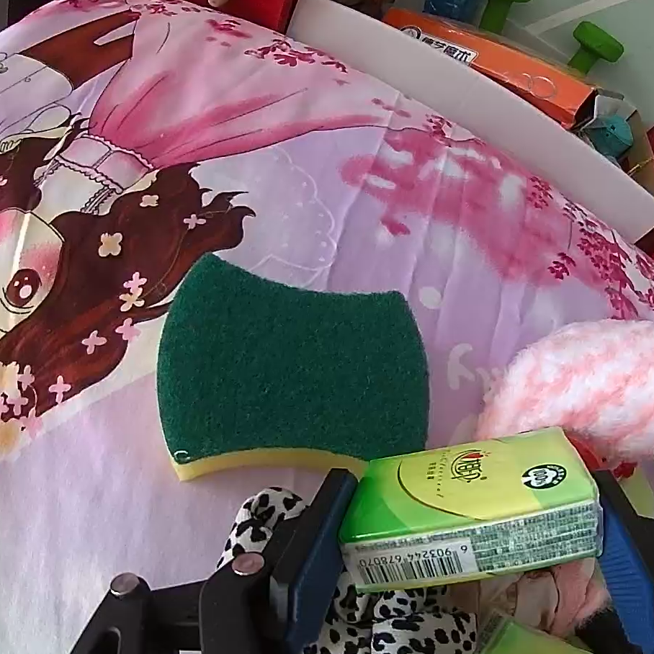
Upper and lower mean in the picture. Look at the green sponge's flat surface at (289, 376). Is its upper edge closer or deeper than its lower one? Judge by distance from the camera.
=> deeper
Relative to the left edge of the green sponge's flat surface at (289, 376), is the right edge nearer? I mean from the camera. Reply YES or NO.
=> NO
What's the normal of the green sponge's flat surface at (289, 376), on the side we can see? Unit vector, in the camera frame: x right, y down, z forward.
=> [0.29, -0.46, -0.84]
